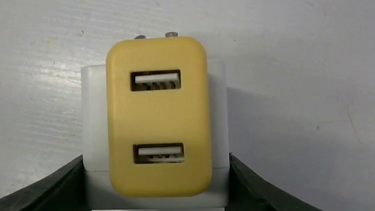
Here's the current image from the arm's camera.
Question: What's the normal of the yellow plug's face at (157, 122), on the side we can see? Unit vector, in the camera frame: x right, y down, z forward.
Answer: [-0.05, -0.07, -1.00]

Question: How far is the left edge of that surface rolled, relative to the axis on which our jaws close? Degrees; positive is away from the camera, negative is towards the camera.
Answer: 5

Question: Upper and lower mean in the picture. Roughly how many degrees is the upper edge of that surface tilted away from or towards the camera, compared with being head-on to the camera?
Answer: Away from the camera by 1°.

